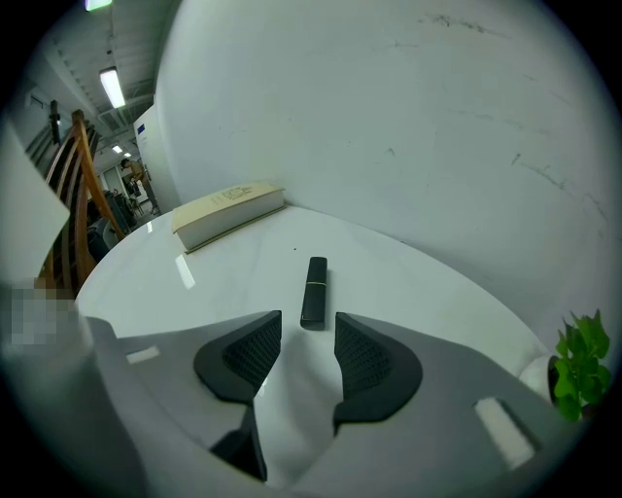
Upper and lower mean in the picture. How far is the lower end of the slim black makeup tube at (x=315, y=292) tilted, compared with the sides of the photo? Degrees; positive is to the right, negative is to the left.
-6
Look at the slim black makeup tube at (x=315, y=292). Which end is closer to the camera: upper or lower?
The lower end.
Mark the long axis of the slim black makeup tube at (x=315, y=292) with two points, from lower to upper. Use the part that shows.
(x=311, y=329) and (x=319, y=256)
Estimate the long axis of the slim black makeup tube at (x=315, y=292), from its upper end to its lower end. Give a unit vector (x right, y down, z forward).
x=-0.11, y=0.66, z=-0.74
